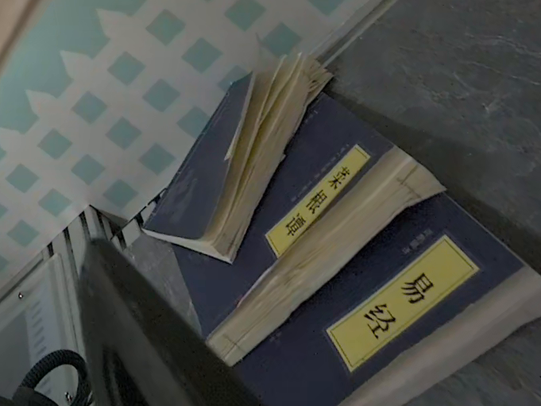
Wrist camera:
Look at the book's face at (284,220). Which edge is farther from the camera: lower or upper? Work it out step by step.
Normal (right, down, forward): (-0.69, -0.55, -0.48)
Result: upper
